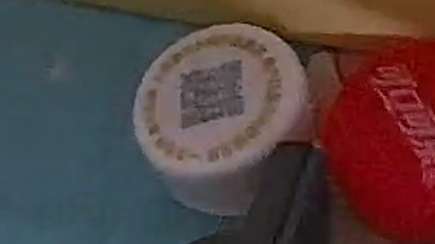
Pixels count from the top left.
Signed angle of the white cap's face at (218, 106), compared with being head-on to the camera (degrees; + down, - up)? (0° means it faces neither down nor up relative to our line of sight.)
-27
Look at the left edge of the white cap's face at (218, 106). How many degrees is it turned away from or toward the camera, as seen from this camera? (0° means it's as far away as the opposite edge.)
22 degrees away
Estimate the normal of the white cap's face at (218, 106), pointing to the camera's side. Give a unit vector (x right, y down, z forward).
x=-0.35, y=-0.41, z=-0.85
